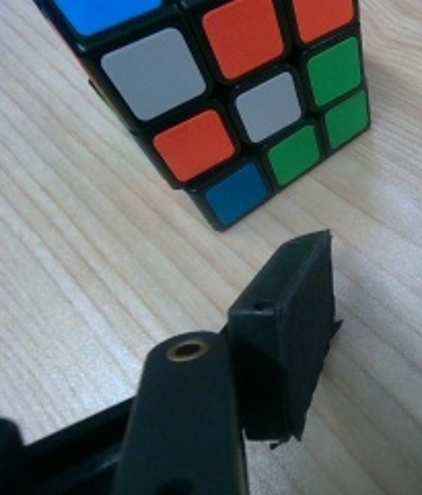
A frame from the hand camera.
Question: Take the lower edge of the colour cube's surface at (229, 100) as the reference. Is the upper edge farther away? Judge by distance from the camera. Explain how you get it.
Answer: Normal (right, down, forward): x=0.47, y=0.55, z=-0.68
Result: no

